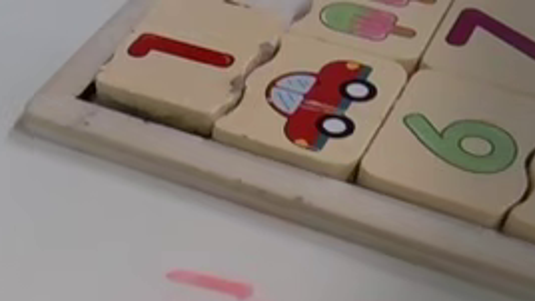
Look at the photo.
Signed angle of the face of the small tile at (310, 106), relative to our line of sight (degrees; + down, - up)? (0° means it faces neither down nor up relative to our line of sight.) -56
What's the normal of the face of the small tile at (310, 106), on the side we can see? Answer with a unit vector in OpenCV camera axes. x=0.09, y=-0.80, z=-0.59
